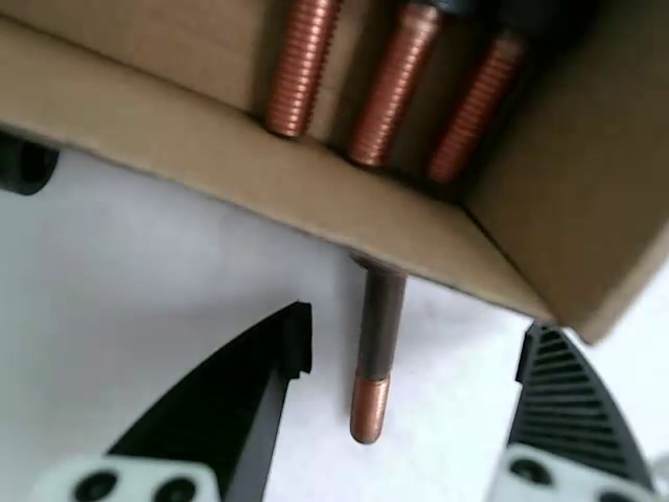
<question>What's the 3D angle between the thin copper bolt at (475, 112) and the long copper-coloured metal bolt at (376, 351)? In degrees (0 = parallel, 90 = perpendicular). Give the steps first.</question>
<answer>Ends: upper (519, 34); lower (436, 182)
Axis, lower to upper (right, down, forward): [0.41, -0.82, -0.40]
Other ends: upper (387, 266); lower (363, 443)
Other axis, lower to upper: [0.08, -0.91, -0.41]
Result: 20°.</answer>
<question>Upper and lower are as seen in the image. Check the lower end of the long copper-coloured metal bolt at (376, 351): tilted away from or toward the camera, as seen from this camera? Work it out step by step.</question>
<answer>Ends: lower (363, 443); upper (387, 266)
Axis, upper to lower (right, down, forward): [-0.08, 0.91, 0.41]
Result: Away from the camera.</answer>
